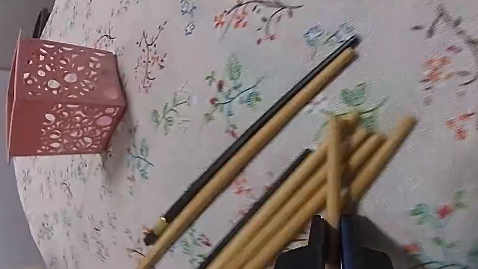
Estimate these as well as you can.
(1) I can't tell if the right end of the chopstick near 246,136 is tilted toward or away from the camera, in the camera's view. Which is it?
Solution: Toward the camera
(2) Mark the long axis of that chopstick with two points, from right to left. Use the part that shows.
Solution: 356,36 and 145,243
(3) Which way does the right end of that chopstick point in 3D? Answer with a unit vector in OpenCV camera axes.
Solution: (0.62, -0.61, -0.50)
